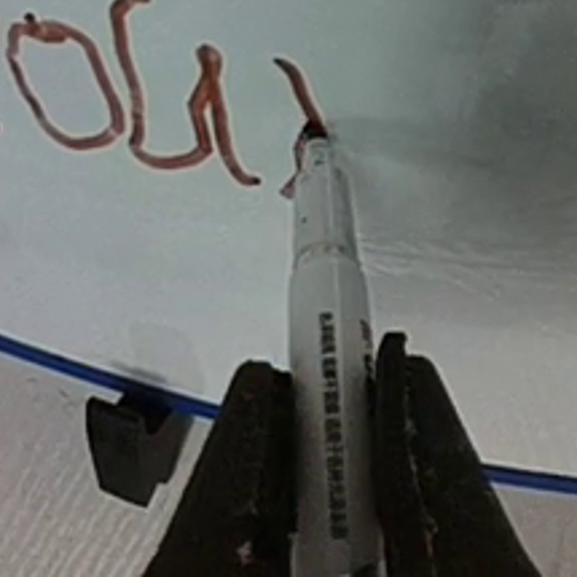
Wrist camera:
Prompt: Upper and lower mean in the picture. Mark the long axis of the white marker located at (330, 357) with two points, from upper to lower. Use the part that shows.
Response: (317, 138) and (344, 576)

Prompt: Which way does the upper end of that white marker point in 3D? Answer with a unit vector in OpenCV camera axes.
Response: [-0.01, -0.70, 0.72]

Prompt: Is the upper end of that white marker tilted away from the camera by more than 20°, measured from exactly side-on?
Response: yes

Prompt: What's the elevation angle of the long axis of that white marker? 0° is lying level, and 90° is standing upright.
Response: 34°

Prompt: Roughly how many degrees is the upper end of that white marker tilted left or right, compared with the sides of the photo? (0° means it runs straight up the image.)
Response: left by 4°

